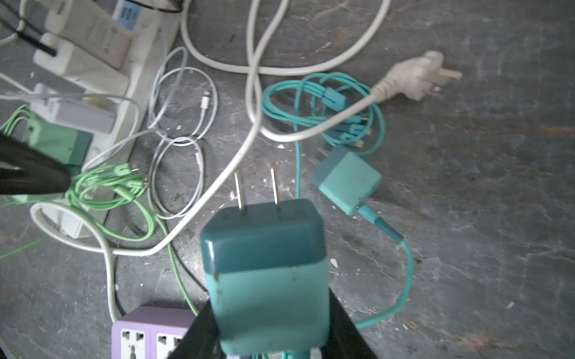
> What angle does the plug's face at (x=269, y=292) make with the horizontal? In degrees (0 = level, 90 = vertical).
22 degrees.
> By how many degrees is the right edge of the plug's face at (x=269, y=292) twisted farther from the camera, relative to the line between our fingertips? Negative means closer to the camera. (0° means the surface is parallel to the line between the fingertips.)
-1
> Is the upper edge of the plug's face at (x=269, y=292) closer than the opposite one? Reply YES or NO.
YES
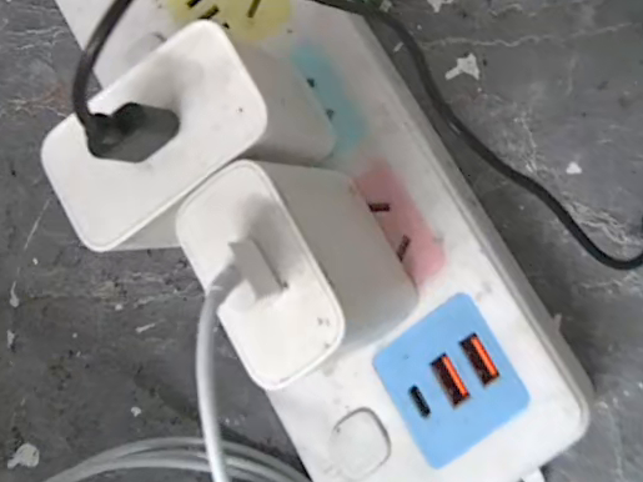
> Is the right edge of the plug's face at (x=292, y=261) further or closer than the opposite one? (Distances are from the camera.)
Closer.
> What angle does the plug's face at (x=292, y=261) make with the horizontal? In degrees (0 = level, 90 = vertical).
2 degrees.
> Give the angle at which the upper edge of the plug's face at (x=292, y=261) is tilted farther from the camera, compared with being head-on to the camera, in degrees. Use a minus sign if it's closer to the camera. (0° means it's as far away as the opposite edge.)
-4
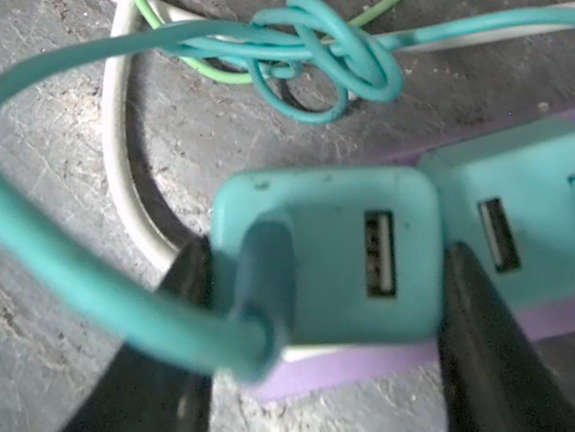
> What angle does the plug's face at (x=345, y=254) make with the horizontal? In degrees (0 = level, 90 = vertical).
9 degrees.
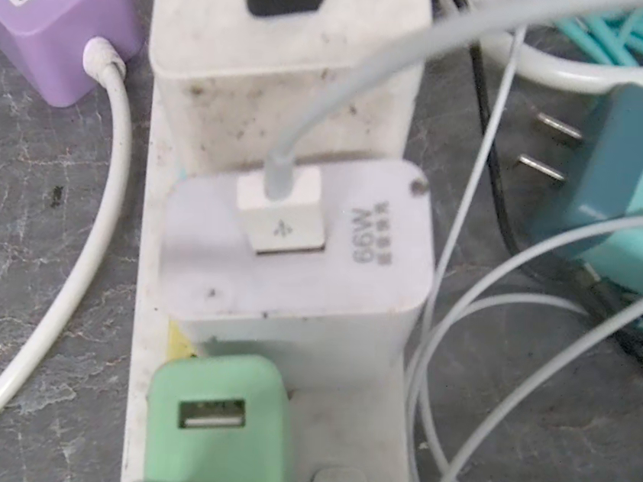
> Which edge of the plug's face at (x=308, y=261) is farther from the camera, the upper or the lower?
Upper.
